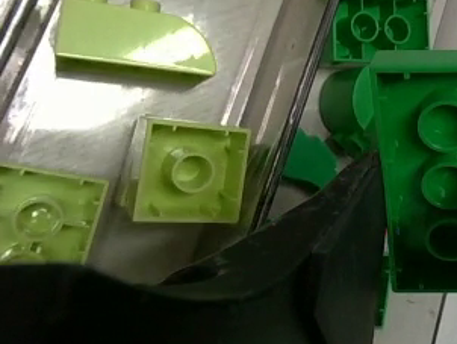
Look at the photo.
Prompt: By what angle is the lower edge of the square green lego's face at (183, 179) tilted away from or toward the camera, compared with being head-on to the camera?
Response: 2° away

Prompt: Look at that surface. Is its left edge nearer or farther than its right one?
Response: Nearer

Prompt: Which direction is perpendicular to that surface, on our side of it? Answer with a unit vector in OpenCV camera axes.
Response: [0.24, 0.03, -0.97]

